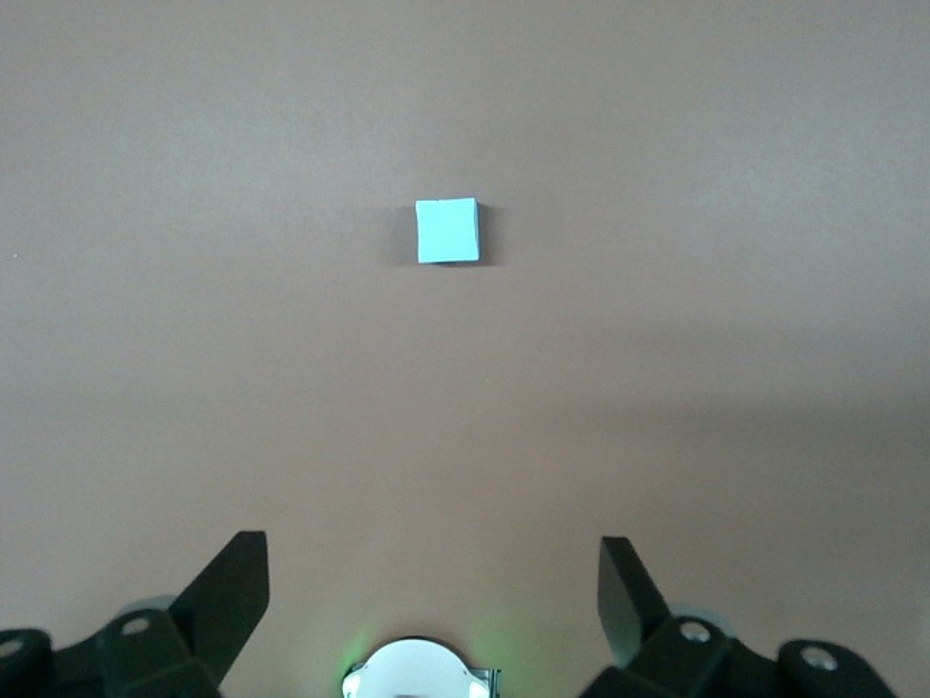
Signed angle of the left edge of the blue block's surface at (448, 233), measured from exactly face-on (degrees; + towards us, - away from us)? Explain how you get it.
Normal (right, down, forward): [-0.10, 0.21, -0.97]
Result: -7
